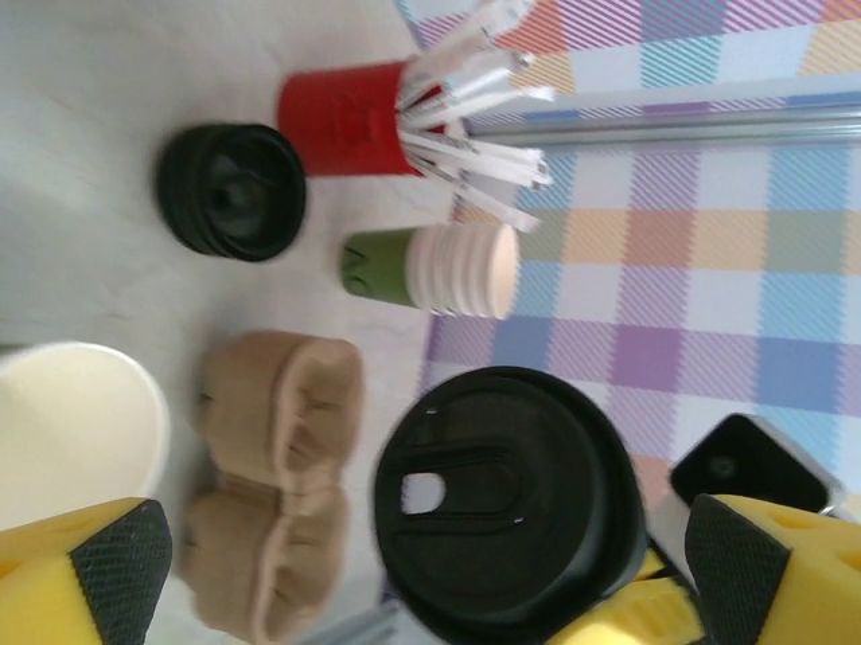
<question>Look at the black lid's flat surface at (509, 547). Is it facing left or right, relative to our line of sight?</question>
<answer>Left</answer>
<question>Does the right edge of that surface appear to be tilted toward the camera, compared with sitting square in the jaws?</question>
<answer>Yes</answer>
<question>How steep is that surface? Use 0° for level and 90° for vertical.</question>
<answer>83°</answer>
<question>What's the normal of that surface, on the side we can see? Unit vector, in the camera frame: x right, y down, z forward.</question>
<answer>x=-0.43, y=-0.44, z=-0.79</answer>
